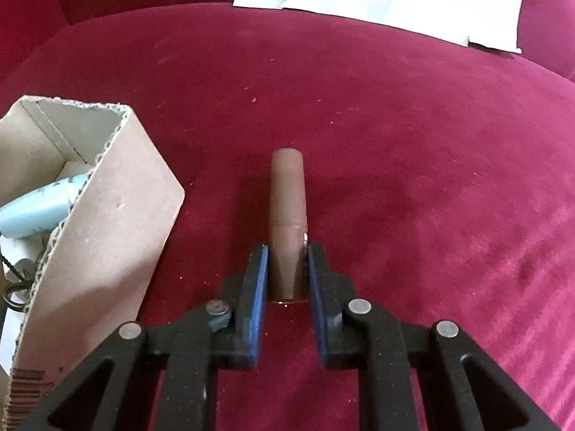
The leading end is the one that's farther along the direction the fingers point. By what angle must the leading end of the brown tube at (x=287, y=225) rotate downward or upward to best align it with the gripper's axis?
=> turn it down by 40 degrees
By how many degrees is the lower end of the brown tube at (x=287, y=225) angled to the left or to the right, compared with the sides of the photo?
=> right by 1 degree
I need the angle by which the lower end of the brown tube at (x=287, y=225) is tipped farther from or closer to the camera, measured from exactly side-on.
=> closer by 28 degrees
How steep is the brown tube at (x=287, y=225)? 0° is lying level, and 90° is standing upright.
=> 5 degrees
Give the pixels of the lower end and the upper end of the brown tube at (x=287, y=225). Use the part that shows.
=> (x=288, y=301) and (x=286, y=148)
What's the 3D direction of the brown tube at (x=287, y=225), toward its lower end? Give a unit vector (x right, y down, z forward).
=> [0.01, 0.88, -0.47]
